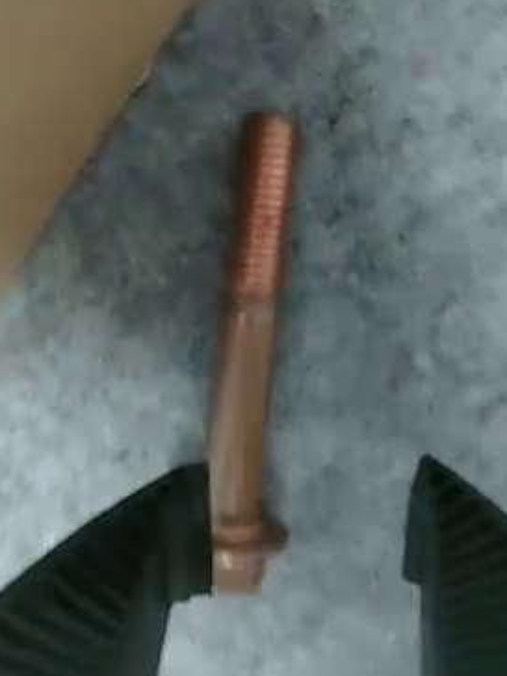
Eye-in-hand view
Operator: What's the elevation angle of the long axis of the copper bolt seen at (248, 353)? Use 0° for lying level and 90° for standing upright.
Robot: 4°
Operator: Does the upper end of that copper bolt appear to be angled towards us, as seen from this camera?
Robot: Yep
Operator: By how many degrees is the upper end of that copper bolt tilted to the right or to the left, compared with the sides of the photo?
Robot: 5° to the right
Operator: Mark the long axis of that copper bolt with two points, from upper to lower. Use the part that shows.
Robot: (269, 113) and (227, 593)
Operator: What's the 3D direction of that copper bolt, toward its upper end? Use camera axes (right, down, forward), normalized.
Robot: x=0.09, y=-0.99, z=-0.13
